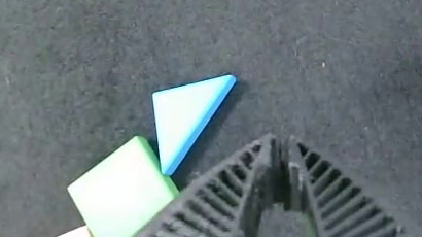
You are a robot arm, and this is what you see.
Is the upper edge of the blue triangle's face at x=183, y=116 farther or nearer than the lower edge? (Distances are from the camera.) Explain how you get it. Normal (right, down, forward): x=-0.34, y=-0.13, z=-0.93
Result: Farther
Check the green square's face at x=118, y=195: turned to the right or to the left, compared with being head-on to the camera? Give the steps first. Normal (right, down, forward): x=-0.35, y=-0.14, z=-0.93
Result: To the left
